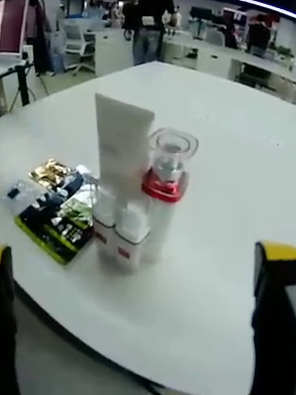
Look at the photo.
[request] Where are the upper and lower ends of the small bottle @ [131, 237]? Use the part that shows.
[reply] [135, 202] and [127, 271]
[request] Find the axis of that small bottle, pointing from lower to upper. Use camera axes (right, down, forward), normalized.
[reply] (0.12, -0.75, -0.65)
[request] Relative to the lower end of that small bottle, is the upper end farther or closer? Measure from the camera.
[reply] Closer
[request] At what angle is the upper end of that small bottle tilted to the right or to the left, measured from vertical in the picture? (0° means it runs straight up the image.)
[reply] 7° to the right
